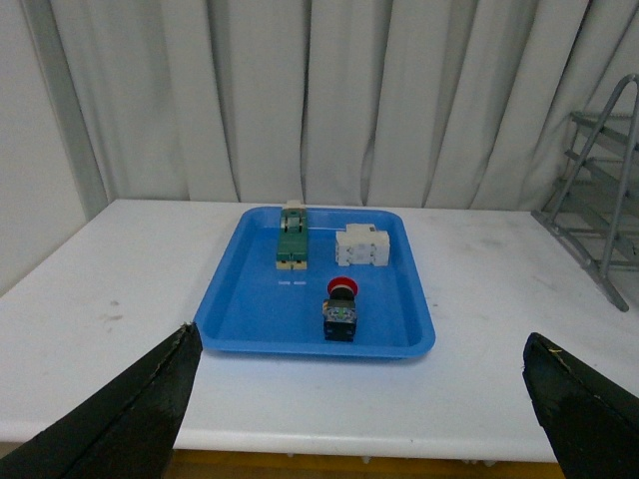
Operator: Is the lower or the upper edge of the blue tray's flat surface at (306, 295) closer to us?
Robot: Lower
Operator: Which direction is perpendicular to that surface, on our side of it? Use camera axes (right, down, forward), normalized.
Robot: x=0.01, y=-0.86, z=-0.50
